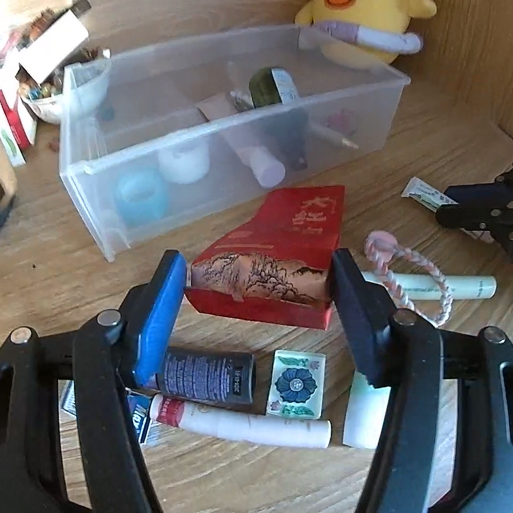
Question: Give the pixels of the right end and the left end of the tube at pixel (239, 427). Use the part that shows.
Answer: (330, 435) and (150, 406)

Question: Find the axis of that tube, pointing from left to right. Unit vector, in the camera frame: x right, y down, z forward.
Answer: (0.99, 0.13, -0.07)

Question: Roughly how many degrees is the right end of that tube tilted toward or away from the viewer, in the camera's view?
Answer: 2 deg toward.

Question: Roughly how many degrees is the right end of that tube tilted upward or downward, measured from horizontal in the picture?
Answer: 9 deg down.

